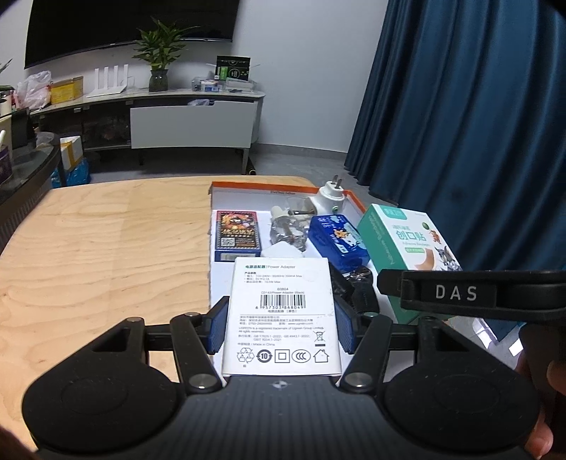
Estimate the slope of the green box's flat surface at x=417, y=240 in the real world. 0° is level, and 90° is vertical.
9 degrees.

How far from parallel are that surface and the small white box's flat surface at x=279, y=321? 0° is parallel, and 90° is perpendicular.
16 degrees.

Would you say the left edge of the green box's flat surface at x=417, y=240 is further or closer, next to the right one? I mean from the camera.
Closer.

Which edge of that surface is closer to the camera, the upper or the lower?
The lower edge.

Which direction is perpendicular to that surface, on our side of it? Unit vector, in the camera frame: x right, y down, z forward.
[0.25, -0.70, -0.67]

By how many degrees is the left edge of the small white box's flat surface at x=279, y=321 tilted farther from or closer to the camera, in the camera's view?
Farther from the camera by 3 degrees.

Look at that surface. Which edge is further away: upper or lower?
The upper edge.

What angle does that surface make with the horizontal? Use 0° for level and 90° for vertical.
12 degrees.

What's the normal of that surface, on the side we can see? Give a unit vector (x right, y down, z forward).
[-0.03, -0.74, -0.67]

